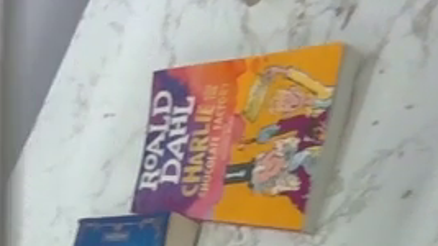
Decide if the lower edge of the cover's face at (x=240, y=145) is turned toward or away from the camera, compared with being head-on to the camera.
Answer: toward the camera
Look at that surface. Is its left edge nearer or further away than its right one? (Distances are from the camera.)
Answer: further away
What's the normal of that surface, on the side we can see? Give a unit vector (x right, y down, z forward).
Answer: x=-0.70, y=-0.30, z=-0.65
